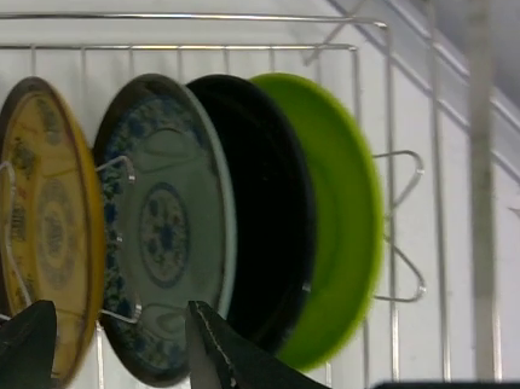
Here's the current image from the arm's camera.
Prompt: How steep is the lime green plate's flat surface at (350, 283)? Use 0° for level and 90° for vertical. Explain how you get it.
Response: Normal (right, down, forward): (-0.49, -0.11, -0.86)
Up: (0.35, -0.11, -0.93)
Result: 50 deg

